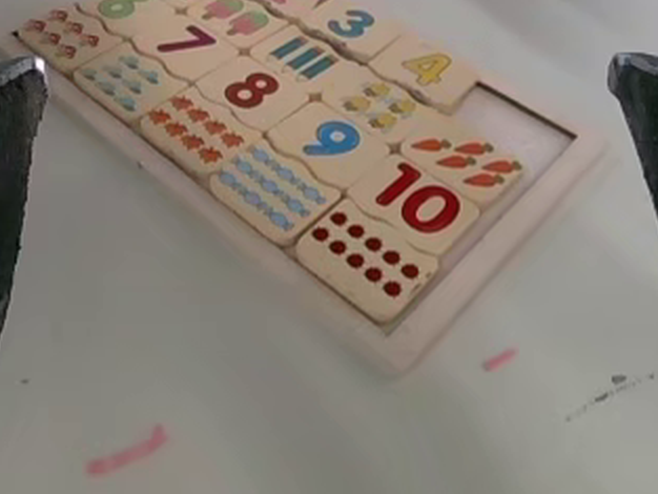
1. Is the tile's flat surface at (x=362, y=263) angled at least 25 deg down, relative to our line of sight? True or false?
false
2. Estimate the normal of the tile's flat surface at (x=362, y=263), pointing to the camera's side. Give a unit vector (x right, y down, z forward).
(0.08, -0.60, -0.80)
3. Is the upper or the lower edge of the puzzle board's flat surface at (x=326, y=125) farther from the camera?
the upper edge
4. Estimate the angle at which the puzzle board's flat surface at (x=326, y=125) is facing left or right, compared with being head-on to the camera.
8 deg right
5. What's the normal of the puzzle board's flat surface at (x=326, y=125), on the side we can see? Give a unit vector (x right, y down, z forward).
(0.10, -0.62, -0.78)
